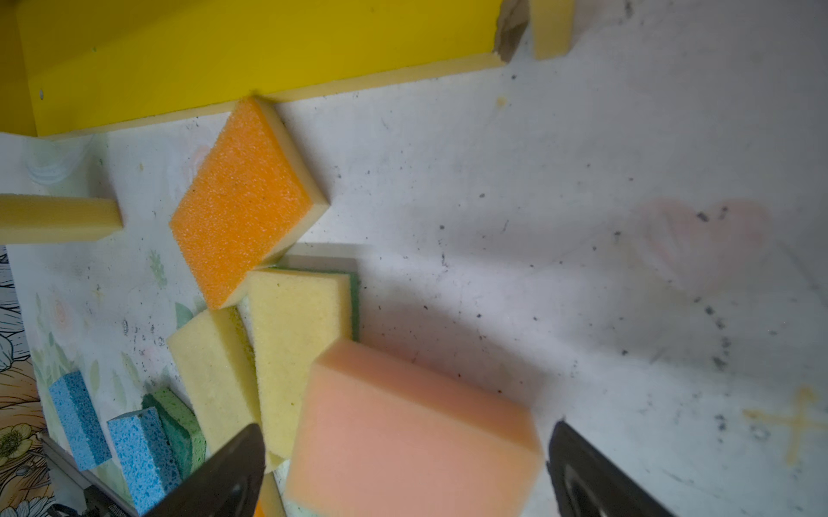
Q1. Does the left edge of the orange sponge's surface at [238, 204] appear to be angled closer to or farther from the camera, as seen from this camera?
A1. farther from the camera

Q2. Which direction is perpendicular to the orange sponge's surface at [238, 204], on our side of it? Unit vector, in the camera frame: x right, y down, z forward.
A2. [-0.41, 0.14, -0.90]

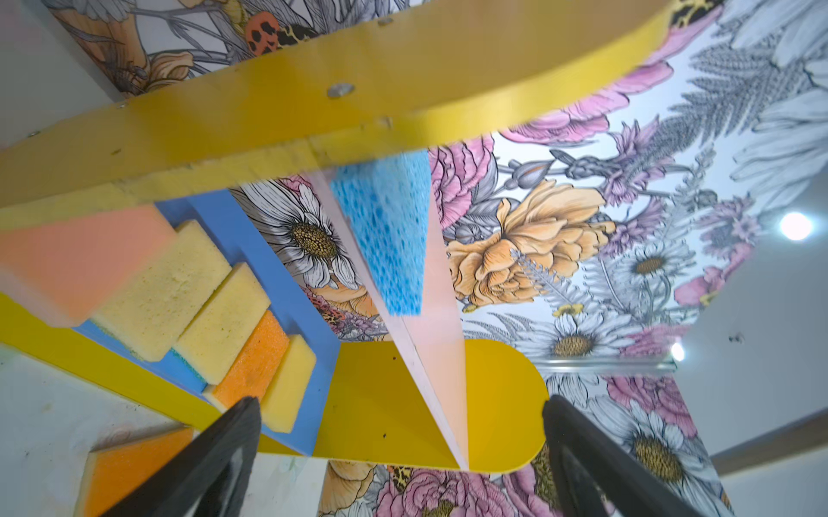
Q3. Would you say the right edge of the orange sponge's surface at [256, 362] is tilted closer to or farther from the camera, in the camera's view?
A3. farther from the camera

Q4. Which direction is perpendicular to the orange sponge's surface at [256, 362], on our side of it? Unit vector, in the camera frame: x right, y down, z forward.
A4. [0.97, -0.09, -0.24]

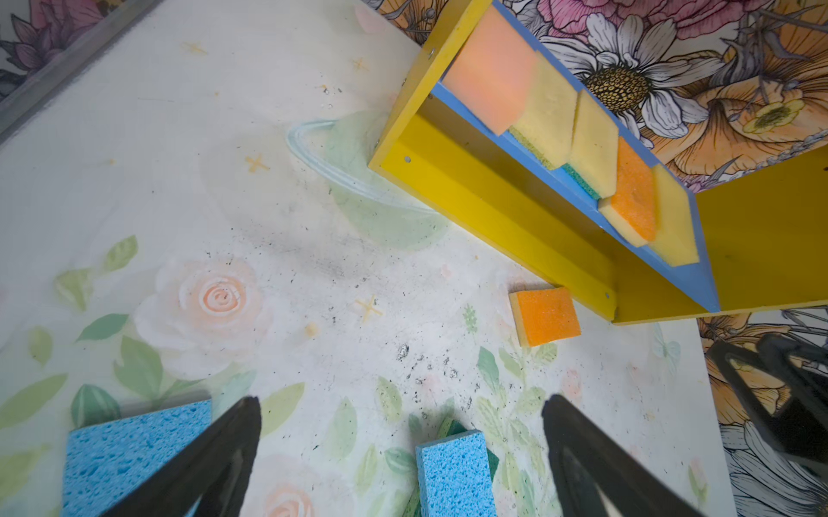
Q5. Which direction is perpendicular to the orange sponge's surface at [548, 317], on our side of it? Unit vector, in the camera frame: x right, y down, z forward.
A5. [0.46, -0.28, -0.84]

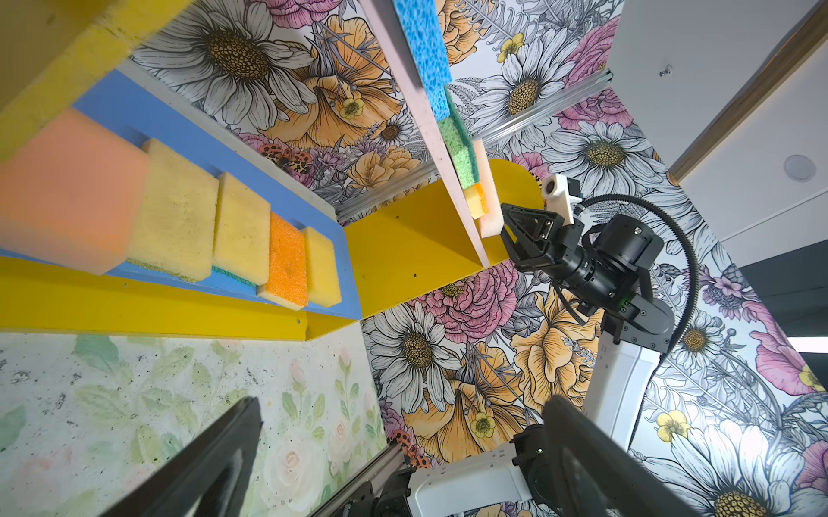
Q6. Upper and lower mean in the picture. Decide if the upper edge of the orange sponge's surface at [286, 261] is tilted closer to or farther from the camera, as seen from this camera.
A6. farther from the camera

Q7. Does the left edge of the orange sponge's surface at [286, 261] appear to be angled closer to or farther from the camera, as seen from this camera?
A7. closer to the camera

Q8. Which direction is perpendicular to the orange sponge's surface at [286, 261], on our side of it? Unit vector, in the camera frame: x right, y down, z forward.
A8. [0.90, -0.37, -0.23]

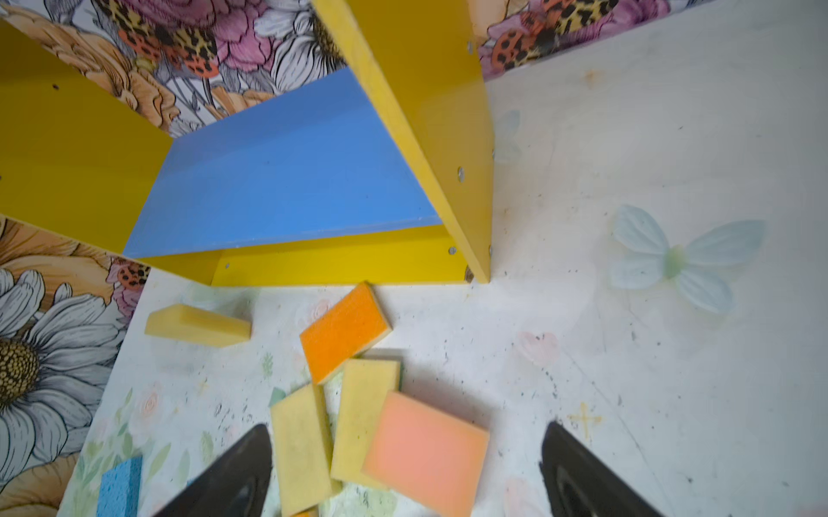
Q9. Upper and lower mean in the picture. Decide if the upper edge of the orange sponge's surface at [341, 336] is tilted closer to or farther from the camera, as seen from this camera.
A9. farther from the camera

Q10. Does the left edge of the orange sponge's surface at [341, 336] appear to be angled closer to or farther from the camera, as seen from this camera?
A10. farther from the camera

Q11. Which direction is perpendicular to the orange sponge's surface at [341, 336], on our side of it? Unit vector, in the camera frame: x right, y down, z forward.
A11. [-0.39, -0.35, -0.85]

